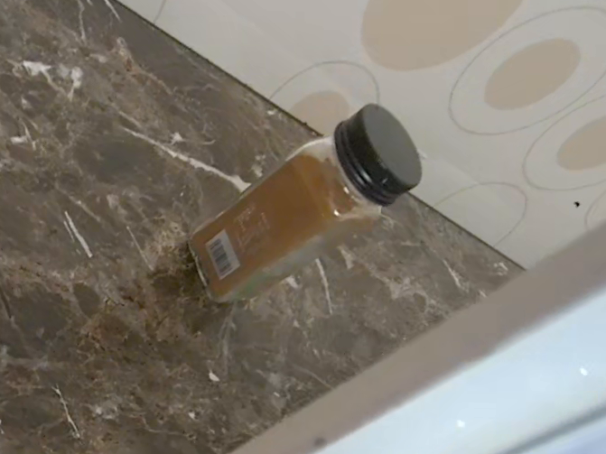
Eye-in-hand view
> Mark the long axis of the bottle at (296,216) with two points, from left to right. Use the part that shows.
(202,283) and (409,136)
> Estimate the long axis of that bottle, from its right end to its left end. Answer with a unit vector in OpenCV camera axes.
[-0.77, 0.51, 0.39]
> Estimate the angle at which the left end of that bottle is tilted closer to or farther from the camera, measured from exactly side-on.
24° farther
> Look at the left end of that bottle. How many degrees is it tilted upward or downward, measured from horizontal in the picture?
35° down
